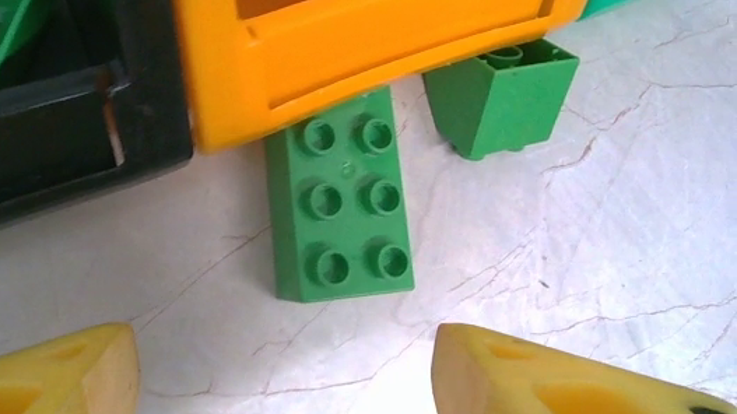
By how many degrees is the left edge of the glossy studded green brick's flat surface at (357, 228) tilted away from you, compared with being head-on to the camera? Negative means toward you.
-25
